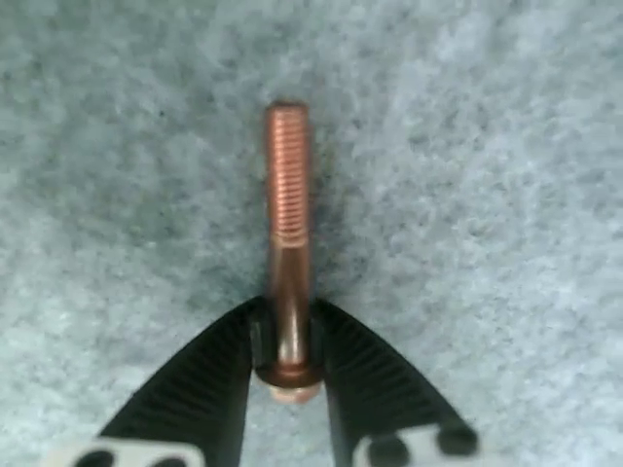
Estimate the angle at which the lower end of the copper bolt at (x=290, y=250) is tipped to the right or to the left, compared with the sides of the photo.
2° right

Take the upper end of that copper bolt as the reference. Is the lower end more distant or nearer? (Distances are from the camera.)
More distant

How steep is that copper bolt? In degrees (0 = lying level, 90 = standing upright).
9°

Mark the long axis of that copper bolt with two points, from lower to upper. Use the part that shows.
(x=295, y=401) and (x=285, y=103)

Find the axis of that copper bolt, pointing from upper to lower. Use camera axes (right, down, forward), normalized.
(0.02, 0.94, 0.34)

